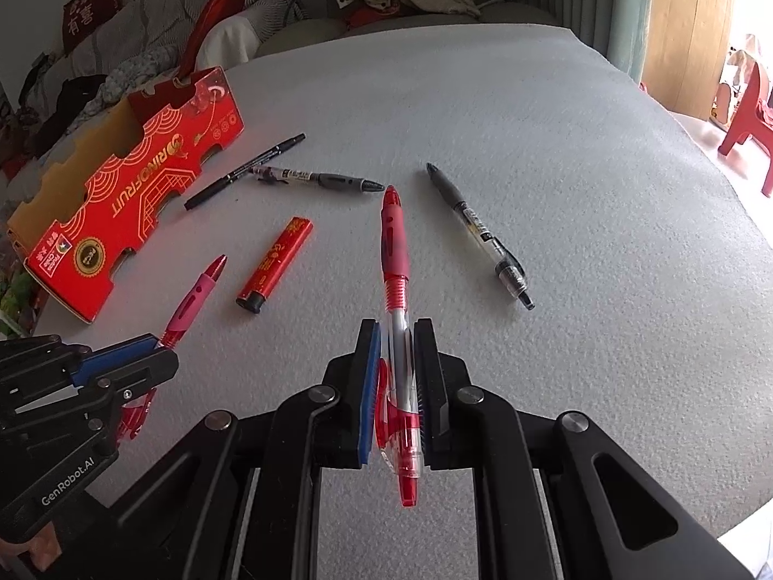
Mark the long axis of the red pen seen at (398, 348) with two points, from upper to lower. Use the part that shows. (392, 186) and (404, 507)
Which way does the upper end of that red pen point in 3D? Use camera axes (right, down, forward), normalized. [-0.02, -0.87, 0.49]
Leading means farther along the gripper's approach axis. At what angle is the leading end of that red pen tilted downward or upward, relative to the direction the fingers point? 38 degrees upward.
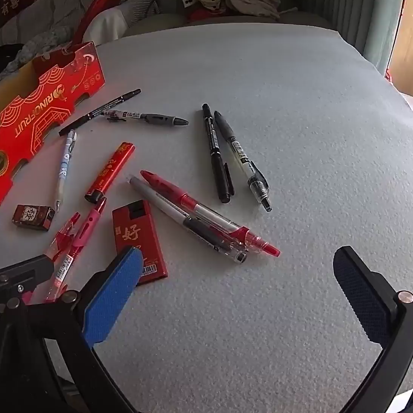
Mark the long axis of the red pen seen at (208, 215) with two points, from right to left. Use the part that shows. (278, 255) and (140, 171)
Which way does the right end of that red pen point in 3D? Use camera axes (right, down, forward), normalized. [0.79, 0.47, -0.40]
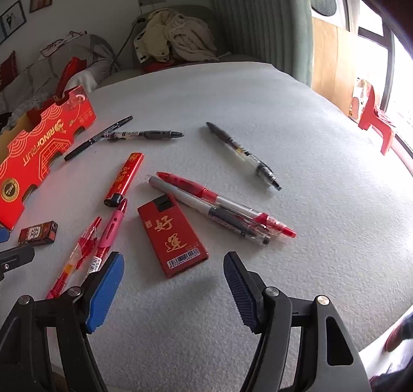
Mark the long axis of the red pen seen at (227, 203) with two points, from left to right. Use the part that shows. (156, 173) and (295, 236)
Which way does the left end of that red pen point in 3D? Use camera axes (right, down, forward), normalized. [-0.86, -0.38, 0.35]
